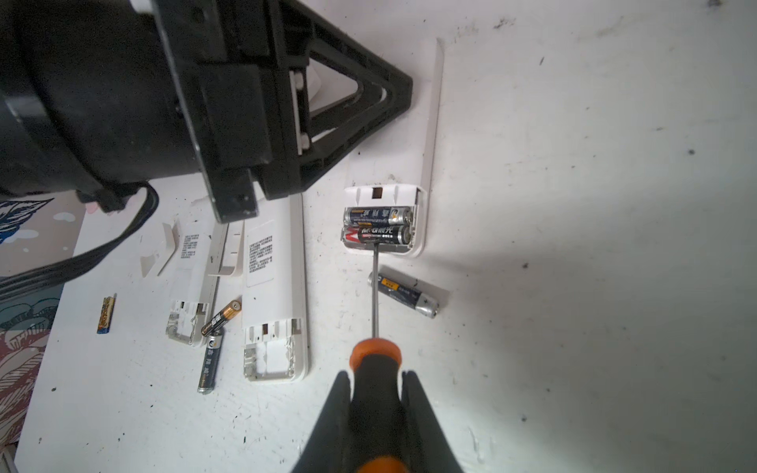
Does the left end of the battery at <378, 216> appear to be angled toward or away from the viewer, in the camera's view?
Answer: Away
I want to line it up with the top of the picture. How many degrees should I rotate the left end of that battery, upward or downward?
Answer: 0 degrees
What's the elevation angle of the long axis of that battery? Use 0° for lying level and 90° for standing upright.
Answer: 1 degree
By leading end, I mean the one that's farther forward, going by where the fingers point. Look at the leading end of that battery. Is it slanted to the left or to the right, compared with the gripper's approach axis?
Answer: Left
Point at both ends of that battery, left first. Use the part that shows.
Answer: <344, 216> and <412, 216>
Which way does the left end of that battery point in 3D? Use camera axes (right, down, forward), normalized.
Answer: [-0.87, -0.03, 0.48]
